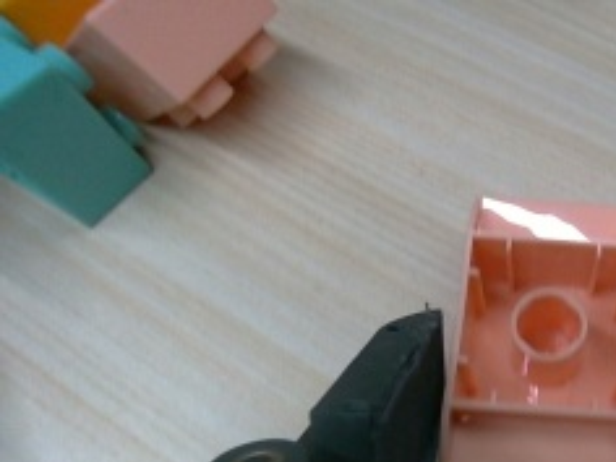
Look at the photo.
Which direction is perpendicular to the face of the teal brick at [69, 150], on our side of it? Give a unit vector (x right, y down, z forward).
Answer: x=0.71, y=0.42, z=-0.57
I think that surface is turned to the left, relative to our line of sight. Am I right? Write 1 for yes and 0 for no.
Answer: 0
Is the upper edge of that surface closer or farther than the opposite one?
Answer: Closer.
